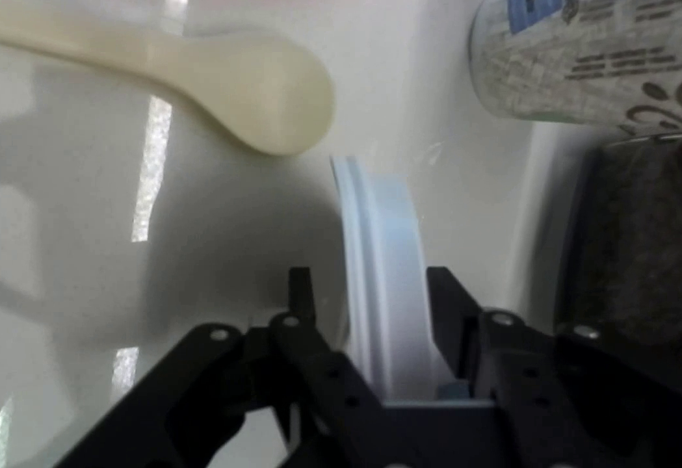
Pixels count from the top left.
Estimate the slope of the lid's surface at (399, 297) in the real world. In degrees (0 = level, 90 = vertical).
42°

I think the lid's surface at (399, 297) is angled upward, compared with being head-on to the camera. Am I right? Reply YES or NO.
YES

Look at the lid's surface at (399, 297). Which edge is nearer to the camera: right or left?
left

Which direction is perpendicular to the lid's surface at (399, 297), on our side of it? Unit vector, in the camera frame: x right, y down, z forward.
(0.21, -0.36, -0.91)

